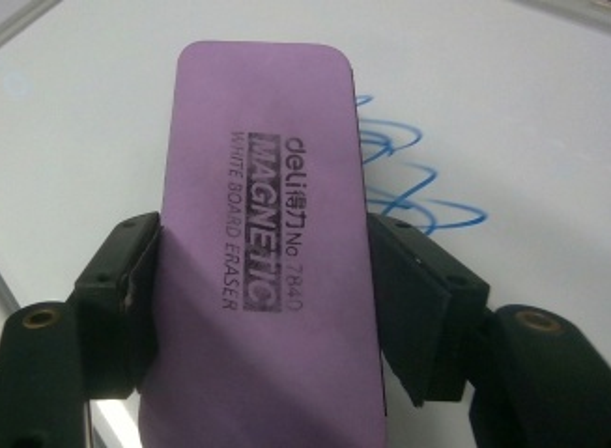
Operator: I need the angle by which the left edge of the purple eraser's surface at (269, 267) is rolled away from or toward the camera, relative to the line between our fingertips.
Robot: 3 deg away
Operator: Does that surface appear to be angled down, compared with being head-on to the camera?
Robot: No
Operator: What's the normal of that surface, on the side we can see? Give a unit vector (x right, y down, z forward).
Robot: x=0.15, y=-0.32, z=-0.93
